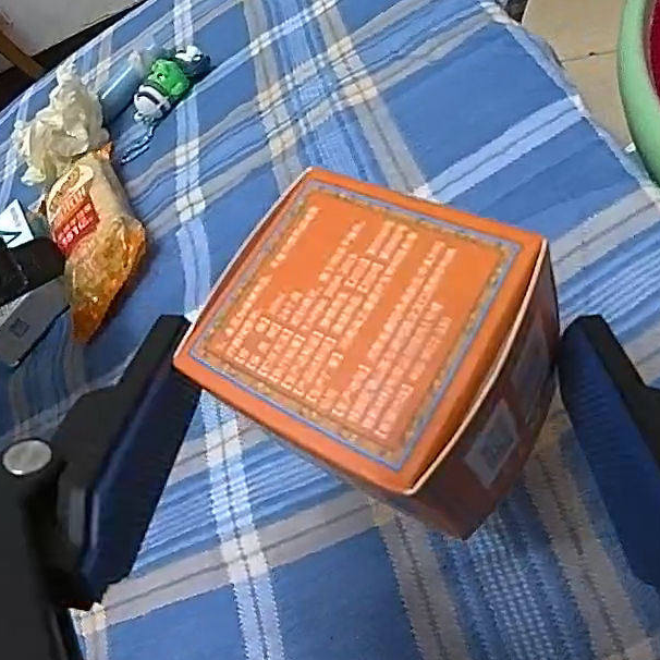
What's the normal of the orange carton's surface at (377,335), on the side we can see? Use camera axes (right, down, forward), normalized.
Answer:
(-0.34, -0.40, -0.85)
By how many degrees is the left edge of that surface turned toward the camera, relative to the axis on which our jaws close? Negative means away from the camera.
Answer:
-17
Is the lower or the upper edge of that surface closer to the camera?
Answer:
Lower.
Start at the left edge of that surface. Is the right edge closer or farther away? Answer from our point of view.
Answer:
Closer.
